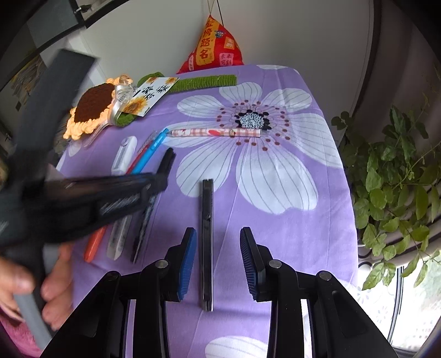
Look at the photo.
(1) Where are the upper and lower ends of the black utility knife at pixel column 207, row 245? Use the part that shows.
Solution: column 207, row 179 and column 207, row 311
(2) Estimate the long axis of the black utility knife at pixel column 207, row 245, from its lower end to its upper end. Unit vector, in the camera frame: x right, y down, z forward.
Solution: [-0.02, -0.85, 0.53]
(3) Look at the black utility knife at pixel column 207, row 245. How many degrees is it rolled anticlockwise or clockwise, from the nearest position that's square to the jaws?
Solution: 1 degree anticlockwise
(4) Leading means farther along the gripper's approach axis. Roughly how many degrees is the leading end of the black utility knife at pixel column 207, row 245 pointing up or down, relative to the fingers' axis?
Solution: 46 degrees up
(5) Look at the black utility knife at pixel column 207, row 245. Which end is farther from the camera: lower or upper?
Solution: the upper end
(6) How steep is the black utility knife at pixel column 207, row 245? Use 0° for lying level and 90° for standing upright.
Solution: 0 degrees
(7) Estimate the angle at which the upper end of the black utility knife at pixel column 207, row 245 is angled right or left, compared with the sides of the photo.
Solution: 0 degrees
